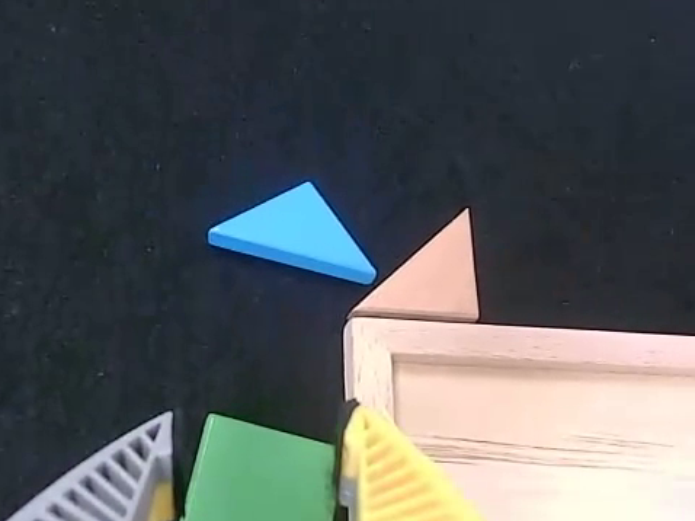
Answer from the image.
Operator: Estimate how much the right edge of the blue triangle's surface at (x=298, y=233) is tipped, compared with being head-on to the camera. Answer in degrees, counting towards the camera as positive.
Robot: -10
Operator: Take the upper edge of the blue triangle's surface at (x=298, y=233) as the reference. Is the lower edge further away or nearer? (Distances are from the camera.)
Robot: nearer
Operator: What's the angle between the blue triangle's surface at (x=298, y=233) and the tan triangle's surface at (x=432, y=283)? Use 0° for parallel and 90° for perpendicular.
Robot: 1°
